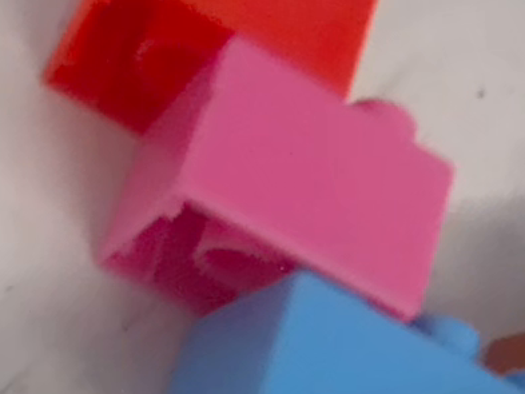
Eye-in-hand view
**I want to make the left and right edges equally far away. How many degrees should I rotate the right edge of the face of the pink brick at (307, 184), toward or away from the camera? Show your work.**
Normal (right, down, forward): (0.44, -0.27, -0.86)
Result: Turn it 30 degrees toward the camera.

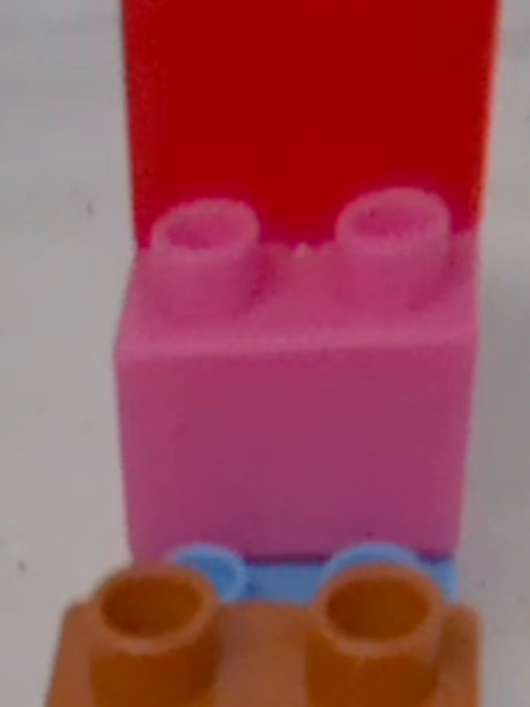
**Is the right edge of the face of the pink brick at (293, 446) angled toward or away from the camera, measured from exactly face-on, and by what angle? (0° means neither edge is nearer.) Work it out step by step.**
Normal (right, down, forward): (-0.08, 0.43, -0.90)
Result: 4 degrees toward the camera.

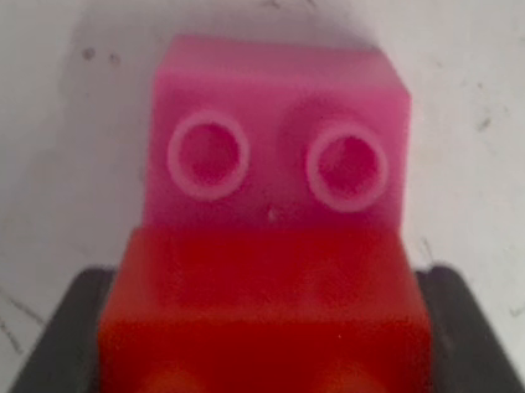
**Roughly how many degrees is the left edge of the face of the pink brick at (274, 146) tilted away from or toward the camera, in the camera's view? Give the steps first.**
Normal (right, down, forward): (-0.04, 0.29, -0.96)
Result: 2 degrees away from the camera.

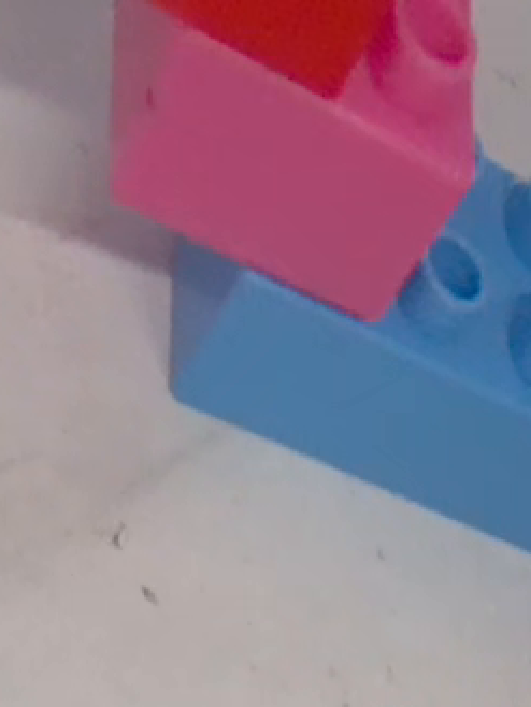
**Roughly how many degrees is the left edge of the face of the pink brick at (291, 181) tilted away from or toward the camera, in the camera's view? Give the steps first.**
Normal (right, down, forward): (-0.01, 0.73, -0.68)
Result: 0 degrees.

